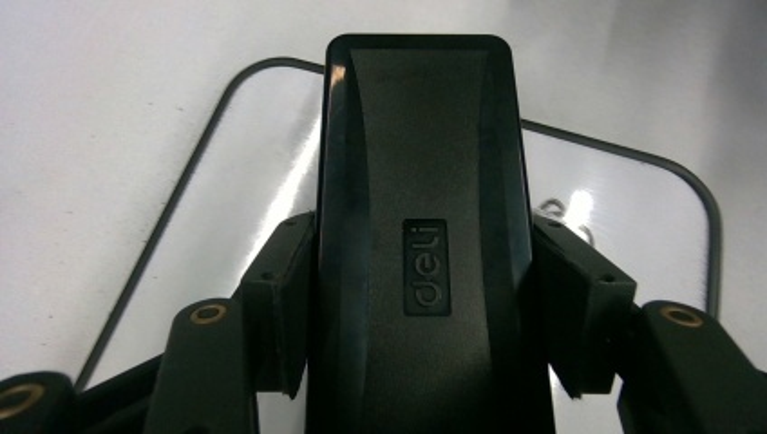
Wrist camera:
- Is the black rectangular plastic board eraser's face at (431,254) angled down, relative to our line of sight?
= no
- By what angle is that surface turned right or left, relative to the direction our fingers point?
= 1° right
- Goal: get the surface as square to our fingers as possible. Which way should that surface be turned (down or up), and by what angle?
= turn it 34° down
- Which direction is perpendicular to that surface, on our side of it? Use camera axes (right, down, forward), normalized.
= x=0.01, y=-0.29, z=-0.96
